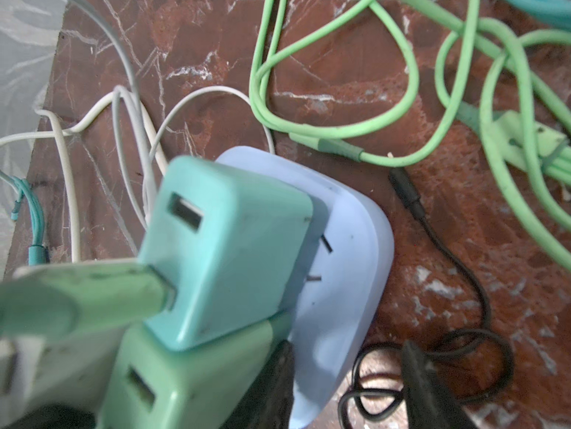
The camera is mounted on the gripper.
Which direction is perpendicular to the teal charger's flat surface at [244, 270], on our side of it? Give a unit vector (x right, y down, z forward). x=0.72, y=0.37, z=-0.59
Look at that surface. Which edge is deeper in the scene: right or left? Right
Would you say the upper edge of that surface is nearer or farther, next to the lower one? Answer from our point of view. Nearer
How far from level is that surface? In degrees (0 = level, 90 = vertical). 90 degrees
